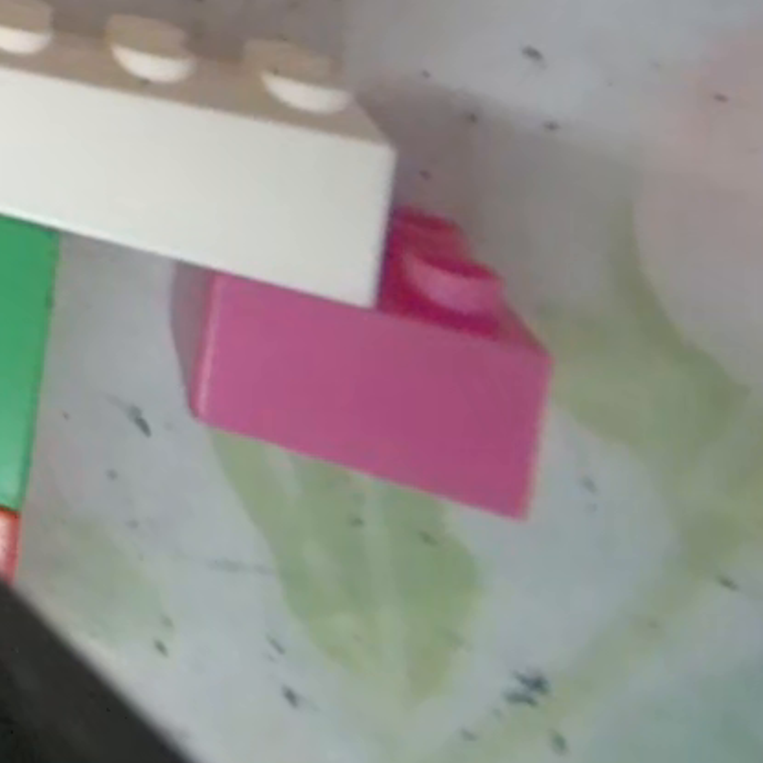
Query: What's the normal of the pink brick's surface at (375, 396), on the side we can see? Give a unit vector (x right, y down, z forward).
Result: x=0.13, y=0.38, z=-0.92
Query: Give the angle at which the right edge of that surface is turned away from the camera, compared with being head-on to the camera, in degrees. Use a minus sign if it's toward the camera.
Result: 8
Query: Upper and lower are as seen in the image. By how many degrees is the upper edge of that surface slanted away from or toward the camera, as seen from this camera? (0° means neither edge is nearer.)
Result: Toward by 23 degrees
